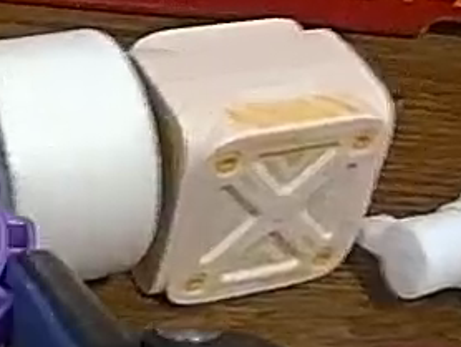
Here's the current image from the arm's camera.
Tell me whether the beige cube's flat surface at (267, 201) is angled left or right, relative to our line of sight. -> right
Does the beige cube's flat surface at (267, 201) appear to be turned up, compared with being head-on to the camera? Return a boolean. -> false
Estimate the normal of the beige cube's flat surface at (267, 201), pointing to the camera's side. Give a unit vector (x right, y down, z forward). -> x=0.44, y=0.60, z=-0.67
